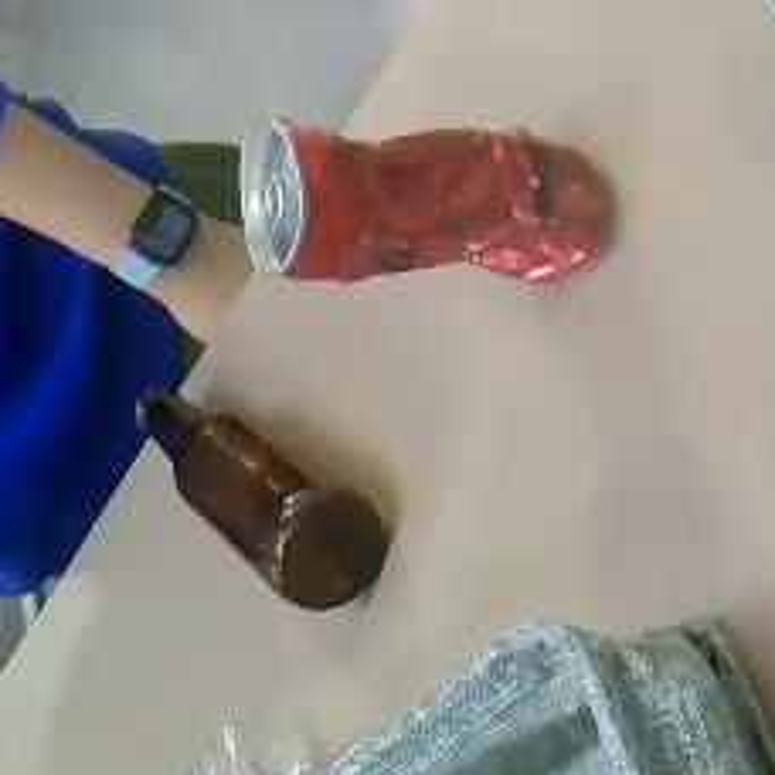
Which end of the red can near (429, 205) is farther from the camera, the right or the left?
right
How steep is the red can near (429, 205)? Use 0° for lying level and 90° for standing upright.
76 deg
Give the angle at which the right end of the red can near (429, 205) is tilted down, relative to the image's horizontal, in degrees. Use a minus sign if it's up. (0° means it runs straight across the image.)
0
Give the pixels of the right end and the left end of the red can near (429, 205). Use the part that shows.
(617, 211) and (241, 209)
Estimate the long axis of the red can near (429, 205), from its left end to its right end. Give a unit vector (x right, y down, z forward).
x=0.84, y=-0.09, z=0.53
